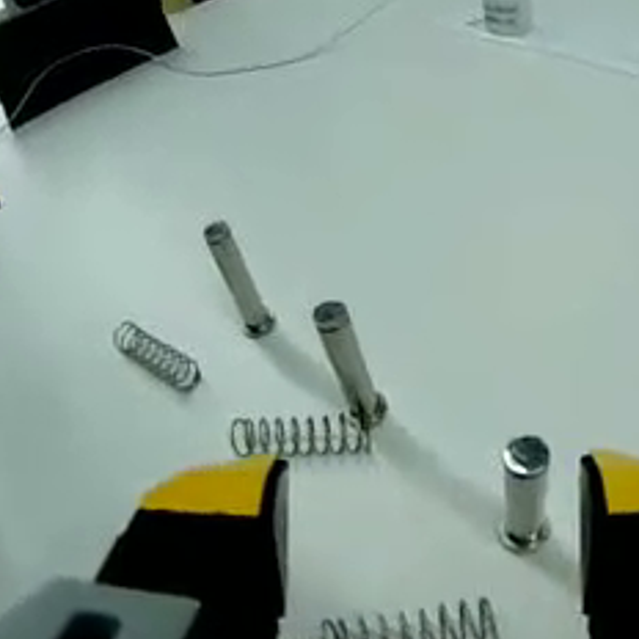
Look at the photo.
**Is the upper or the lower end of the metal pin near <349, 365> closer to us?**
The upper end.

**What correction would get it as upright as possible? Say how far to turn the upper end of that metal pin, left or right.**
Turn it right by 1°.

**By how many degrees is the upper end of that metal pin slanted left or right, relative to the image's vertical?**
Left by 22°.

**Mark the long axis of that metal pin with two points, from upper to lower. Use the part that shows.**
<324, 302> and <375, 427>

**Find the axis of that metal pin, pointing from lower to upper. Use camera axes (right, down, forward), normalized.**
(-0.27, -0.68, -0.69)

